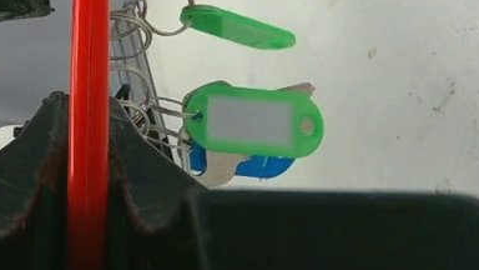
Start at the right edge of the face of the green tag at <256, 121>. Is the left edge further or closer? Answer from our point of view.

closer

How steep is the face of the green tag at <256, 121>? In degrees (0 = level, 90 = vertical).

75°

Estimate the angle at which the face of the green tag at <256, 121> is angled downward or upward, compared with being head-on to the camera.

up by 2°

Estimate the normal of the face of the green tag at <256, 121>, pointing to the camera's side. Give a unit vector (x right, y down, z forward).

(0.34, -0.01, -0.94)

